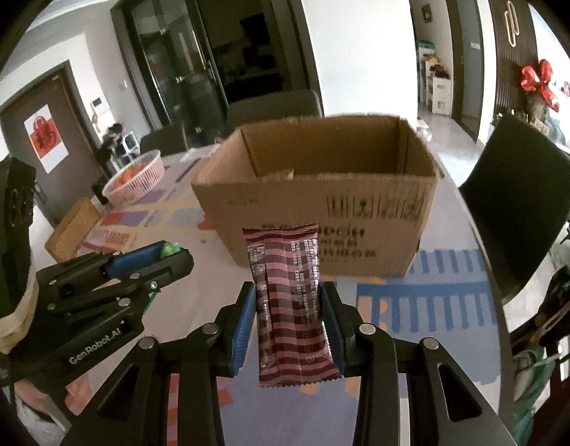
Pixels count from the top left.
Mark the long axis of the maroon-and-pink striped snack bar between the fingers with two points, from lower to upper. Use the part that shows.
(297, 386) and (281, 224)
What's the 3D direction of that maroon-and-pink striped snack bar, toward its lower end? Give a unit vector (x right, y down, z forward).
(0.09, 0.93, -0.35)
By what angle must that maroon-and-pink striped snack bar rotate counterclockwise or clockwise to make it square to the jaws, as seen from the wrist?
turn it clockwise by 7°
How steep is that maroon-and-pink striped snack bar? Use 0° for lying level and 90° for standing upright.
26°
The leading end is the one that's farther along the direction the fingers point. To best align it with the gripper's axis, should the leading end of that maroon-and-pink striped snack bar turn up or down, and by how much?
turn it down by 56°
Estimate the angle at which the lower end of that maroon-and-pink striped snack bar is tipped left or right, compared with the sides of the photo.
right by 6°
